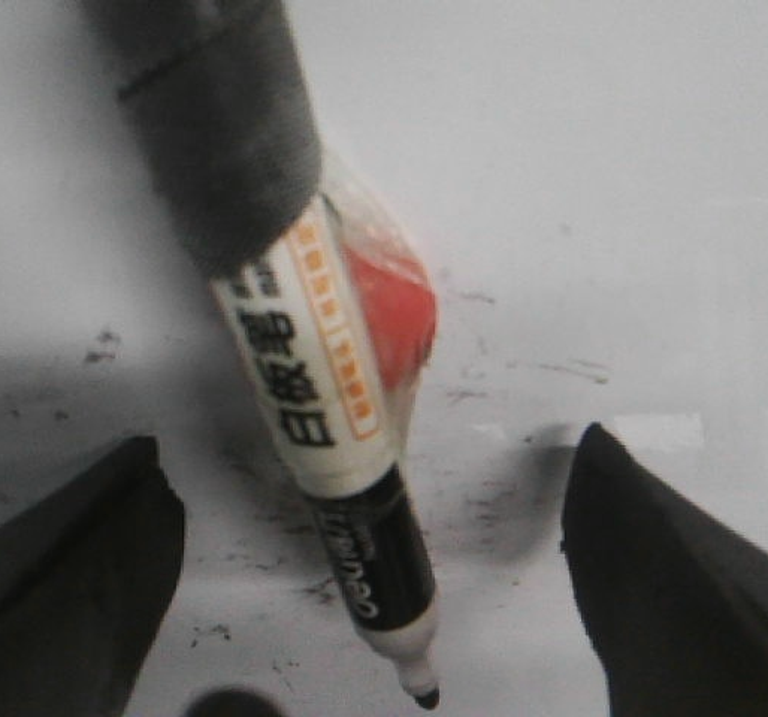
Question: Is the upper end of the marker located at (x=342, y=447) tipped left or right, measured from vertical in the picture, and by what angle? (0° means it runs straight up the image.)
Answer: left by 19°

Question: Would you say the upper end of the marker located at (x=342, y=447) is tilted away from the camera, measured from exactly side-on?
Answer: no

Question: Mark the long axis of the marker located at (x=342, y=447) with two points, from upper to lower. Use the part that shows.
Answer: (x=263, y=214) and (x=429, y=709)

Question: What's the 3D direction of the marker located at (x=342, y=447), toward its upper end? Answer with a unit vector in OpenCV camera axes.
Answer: (-0.23, -0.82, -0.52)

